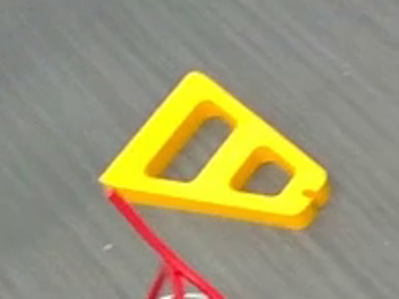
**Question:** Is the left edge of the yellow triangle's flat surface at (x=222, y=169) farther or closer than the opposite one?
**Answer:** farther

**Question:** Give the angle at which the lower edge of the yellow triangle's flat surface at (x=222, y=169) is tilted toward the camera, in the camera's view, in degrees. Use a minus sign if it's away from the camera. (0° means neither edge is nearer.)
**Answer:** 40

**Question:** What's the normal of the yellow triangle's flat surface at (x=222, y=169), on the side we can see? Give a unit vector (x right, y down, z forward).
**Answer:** [-0.29, -0.63, -0.72]

